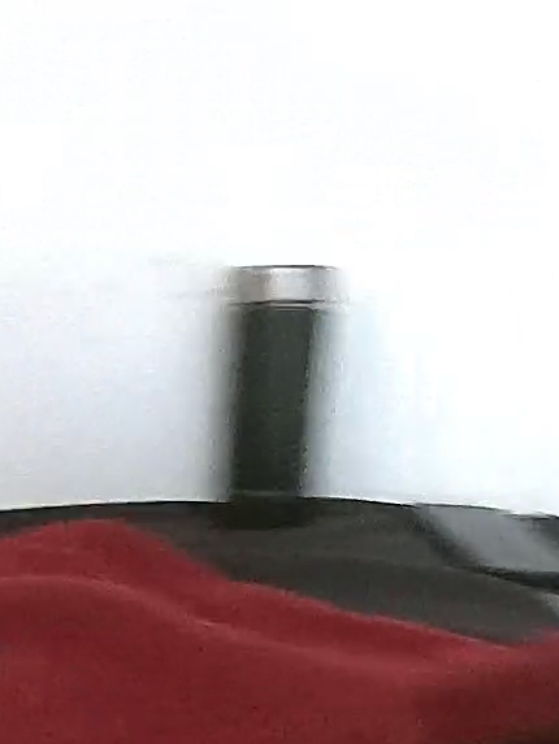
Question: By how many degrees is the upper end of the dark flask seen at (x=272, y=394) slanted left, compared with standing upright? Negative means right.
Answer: 1

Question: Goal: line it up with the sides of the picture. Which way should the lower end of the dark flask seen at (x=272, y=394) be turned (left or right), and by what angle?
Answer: Turn it 5 deg right.

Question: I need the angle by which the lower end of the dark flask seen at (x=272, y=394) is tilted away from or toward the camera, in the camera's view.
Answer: 4 deg away.

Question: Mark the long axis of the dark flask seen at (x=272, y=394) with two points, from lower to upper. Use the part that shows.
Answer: (x=262, y=526) and (x=286, y=264)

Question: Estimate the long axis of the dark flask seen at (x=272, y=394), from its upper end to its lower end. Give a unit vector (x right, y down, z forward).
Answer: x=-0.07, y=1.00, z=0.04

